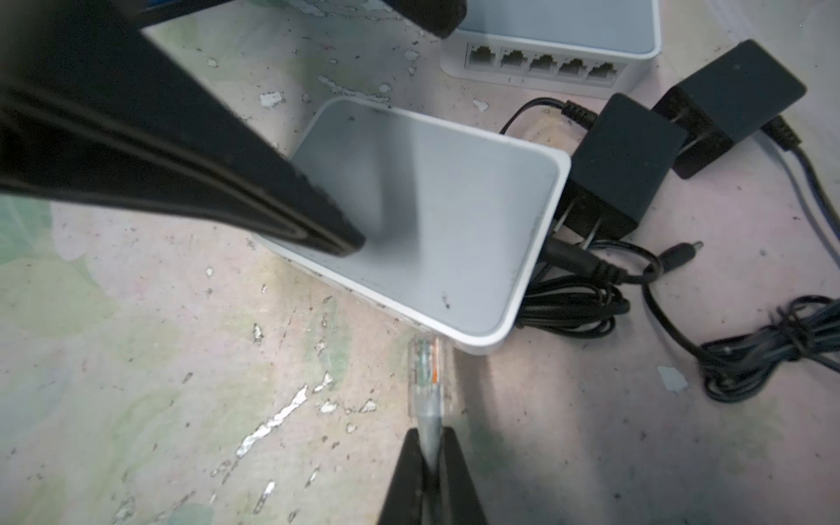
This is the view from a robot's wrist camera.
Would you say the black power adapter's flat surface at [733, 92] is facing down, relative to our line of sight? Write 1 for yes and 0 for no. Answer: 0
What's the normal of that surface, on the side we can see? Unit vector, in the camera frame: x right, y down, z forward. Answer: [-0.01, -0.29, -0.96]
